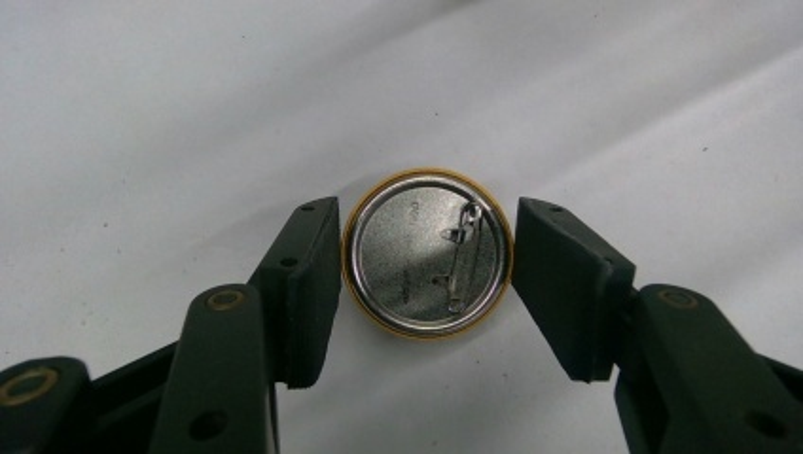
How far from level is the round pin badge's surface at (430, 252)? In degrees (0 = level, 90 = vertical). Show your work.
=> Normal (right, down, forward): (0.02, -0.03, -1.00)
Up: (0.05, -0.10, -0.99)
Result: 5 degrees
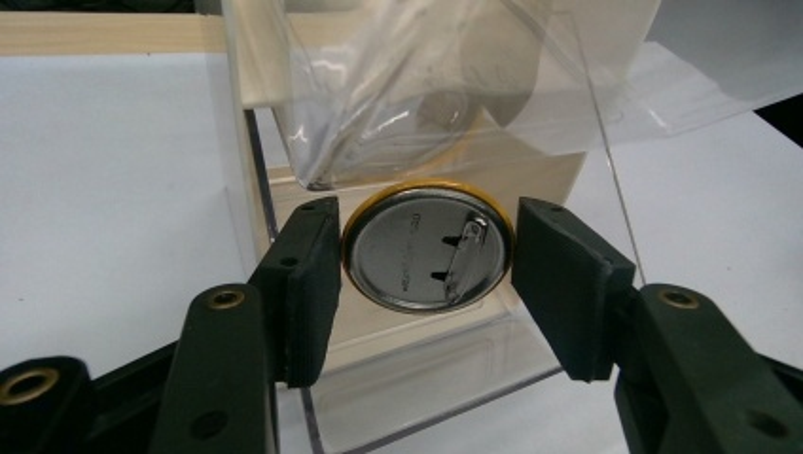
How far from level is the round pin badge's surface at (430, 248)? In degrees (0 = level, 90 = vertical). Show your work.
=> Normal (right, down, forward): (0.03, 0.29, -0.96)
Up: (0.21, -0.60, -0.77)
Result: 55 degrees
